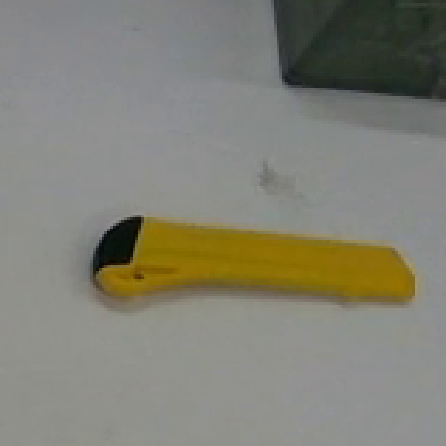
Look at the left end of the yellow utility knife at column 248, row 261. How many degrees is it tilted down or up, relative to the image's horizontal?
Up by 4 degrees

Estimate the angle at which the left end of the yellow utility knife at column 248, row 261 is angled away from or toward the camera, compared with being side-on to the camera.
Toward by 32 degrees

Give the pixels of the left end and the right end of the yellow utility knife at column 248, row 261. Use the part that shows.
column 95, row 251 and column 418, row 273

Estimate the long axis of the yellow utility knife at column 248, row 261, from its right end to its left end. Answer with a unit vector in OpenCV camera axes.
x=-0.86, y=-0.12, z=-0.50

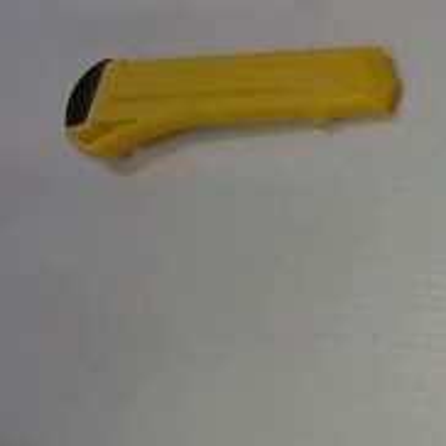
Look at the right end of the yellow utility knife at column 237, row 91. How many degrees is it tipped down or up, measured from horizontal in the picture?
Up by 5 degrees

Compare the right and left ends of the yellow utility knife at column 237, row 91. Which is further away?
Left

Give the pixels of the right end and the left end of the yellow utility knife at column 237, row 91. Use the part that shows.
column 397, row 76 and column 56, row 107

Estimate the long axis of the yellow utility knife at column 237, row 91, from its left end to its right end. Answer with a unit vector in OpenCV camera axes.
x=0.76, y=-0.12, z=-0.64

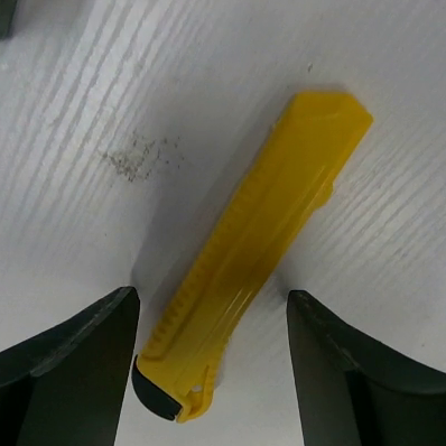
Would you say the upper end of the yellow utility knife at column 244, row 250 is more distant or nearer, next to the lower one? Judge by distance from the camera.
Nearer

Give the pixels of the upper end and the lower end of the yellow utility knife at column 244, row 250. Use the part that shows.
column 338, row 88 and column 150, row 410

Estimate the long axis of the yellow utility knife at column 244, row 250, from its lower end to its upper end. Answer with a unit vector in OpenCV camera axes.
x=0.46, y=-0.83, z=-0.31

